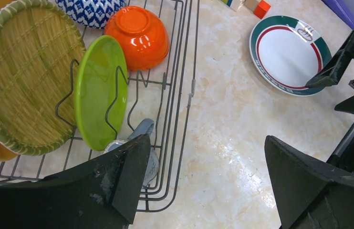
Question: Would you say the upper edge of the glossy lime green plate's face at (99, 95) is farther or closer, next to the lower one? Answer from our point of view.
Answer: Closer.

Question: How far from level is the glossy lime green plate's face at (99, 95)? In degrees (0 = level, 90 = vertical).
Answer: 81°.

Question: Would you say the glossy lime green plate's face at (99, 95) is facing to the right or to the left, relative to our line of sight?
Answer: To the right.

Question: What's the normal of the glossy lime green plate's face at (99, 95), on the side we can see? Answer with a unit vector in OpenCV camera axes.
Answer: x=0.99, y=0.09, z=-0.11

